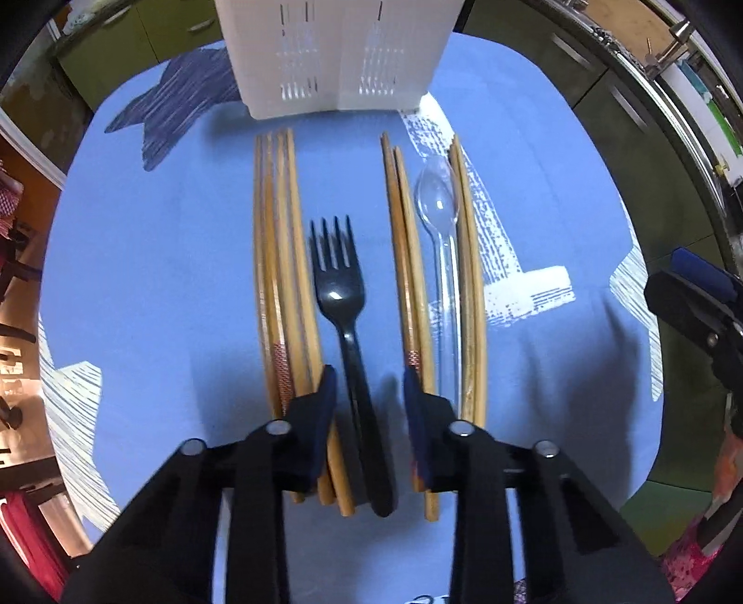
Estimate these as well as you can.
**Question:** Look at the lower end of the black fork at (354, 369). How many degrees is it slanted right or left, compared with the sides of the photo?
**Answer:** Right by 11 degrees

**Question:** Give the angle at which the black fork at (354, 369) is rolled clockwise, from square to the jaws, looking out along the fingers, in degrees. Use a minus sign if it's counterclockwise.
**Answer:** -12

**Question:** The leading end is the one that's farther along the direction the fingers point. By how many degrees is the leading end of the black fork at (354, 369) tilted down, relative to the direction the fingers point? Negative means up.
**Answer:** -66

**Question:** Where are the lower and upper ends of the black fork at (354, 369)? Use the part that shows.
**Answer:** (384, 516) and (328, 218)

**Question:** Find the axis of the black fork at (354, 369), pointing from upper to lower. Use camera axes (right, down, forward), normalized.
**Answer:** [0.18, 0.97, -0.15]

